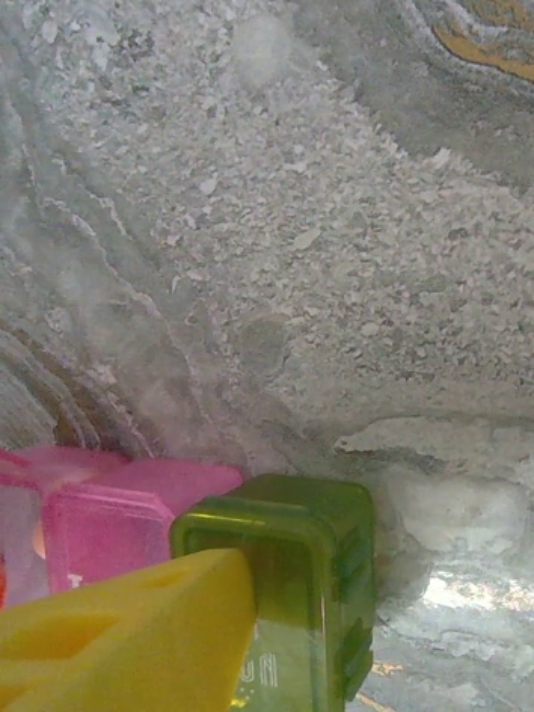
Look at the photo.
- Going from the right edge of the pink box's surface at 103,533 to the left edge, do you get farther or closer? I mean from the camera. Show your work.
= Normal (right, down, forward): x=-0.54, y=0.12, z=-0.83
Result: Farther
